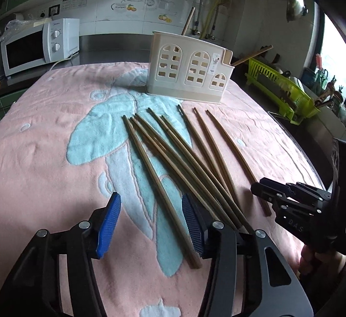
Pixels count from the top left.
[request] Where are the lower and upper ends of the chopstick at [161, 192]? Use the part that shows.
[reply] [199, 268] and [124, 115]
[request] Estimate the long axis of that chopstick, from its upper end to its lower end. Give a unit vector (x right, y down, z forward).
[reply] x=0.46, y=0.75, z=-0.49
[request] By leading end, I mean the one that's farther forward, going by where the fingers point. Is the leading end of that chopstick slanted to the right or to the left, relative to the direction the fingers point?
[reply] Left
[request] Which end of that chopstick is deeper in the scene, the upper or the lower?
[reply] Upper
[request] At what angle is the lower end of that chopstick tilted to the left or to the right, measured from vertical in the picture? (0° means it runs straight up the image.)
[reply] 26° right
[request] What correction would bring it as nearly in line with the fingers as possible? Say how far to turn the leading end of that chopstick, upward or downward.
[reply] Turn it 38° down
